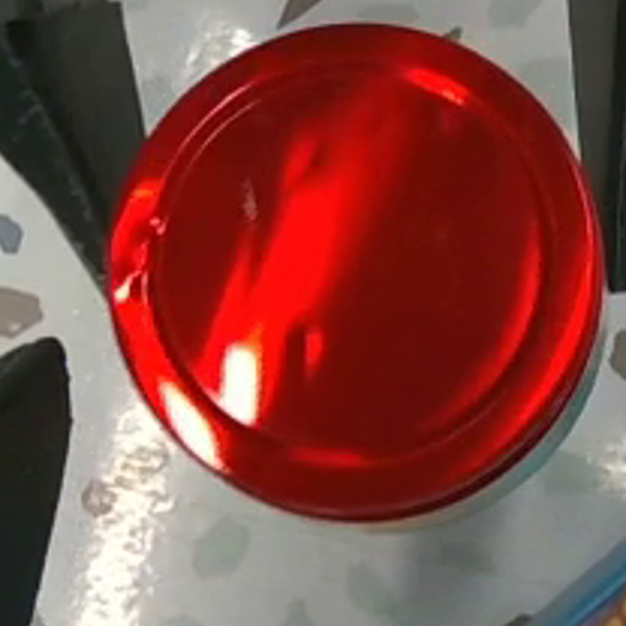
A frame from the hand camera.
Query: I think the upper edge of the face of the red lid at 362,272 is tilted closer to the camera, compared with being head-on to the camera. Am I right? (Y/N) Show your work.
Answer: Normal (right, down, forward): x=-0.13, y=-0.11, z=-0.98
Result: N
